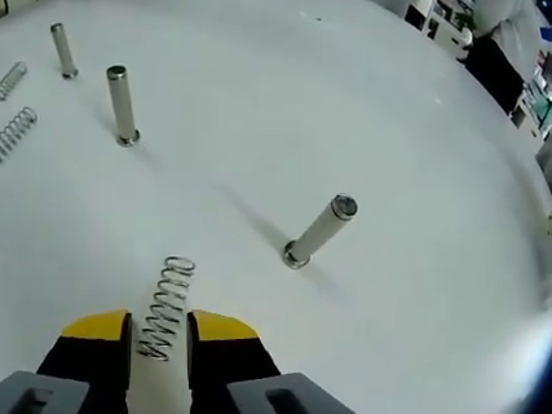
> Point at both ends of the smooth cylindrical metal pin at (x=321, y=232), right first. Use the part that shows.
(x=352, y=198) and (x=287, y=263)
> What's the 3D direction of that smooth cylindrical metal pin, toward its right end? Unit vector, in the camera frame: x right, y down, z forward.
x=0.30, y=-0.48, z=-0.82
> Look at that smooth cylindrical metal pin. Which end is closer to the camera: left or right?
Right.
